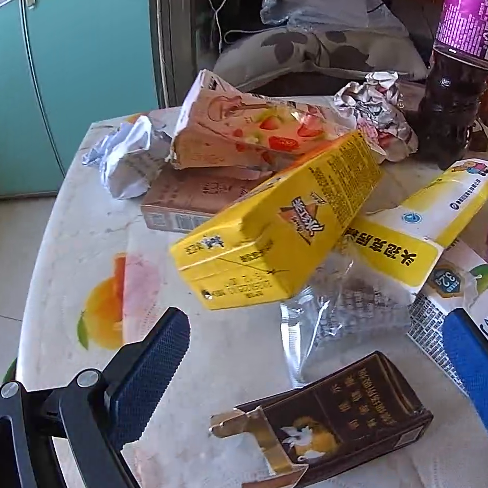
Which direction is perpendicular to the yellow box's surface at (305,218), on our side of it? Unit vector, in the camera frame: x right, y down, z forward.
(0.55, -0.25, -0.80)

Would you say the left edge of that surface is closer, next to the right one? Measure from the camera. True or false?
True.

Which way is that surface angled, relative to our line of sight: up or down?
Up.

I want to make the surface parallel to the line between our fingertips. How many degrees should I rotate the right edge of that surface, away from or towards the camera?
Turn it towards the camera by 45°.

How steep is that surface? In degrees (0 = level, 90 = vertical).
43°.

